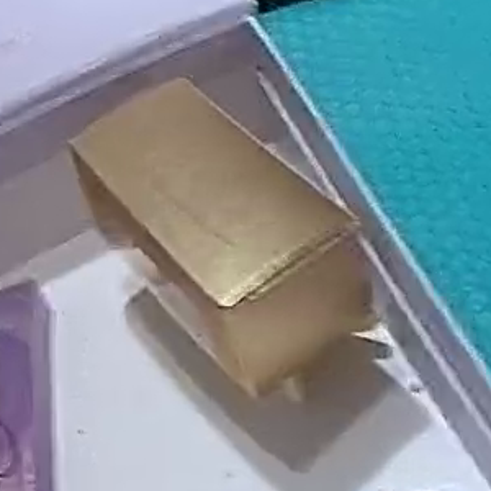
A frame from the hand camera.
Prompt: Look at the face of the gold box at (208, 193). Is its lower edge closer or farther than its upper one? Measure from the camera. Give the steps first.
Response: Normal (right, down, forward): x=-0.25, y=-0.70, z=-0.66
Result: closer

